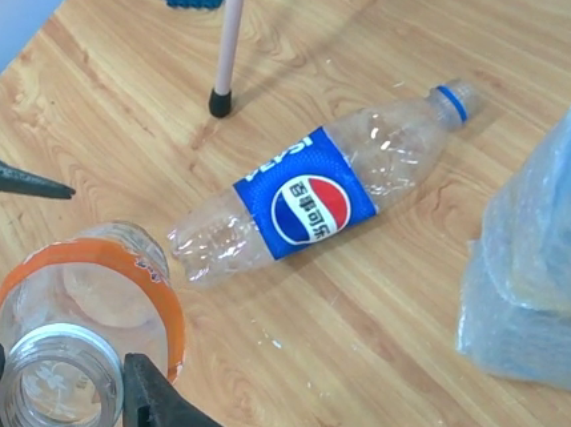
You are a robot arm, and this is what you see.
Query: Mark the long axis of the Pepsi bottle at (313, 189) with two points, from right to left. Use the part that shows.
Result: (477, 93) and (179, 267)
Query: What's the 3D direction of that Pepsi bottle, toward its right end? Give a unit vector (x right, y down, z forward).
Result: x=0.86, y=-0.51, z=0.05
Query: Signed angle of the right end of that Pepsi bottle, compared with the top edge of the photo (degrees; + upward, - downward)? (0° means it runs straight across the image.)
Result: 30
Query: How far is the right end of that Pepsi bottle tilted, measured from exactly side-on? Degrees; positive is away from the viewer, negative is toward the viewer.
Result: 7
